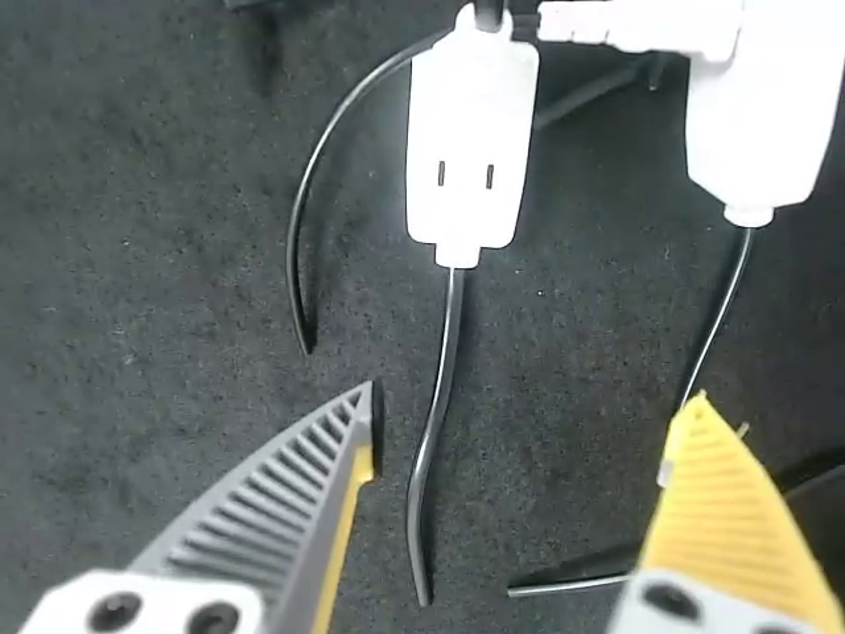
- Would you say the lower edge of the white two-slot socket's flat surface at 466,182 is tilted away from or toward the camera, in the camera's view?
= Away from the camera
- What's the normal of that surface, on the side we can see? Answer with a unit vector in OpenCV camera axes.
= [-0.04, 0.50, -0.86]
